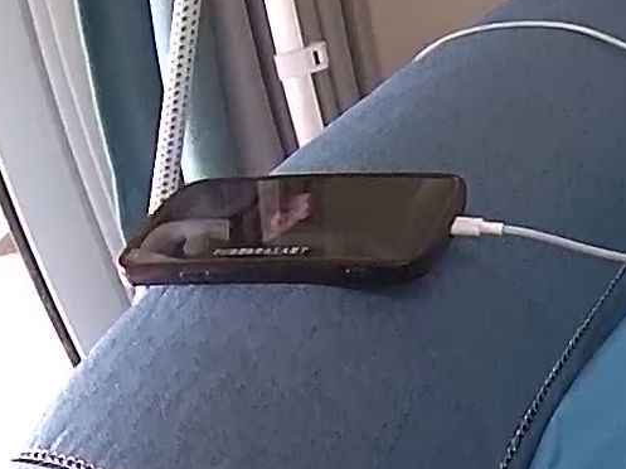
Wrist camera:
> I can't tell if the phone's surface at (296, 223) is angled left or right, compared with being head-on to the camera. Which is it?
left
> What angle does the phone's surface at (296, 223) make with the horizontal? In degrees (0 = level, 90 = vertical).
9°
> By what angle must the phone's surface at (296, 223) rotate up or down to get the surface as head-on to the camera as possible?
turn it down by 59°
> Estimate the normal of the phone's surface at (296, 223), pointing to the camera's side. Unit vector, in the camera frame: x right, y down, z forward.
x=-0.19, y=-0.83, z=-0.52
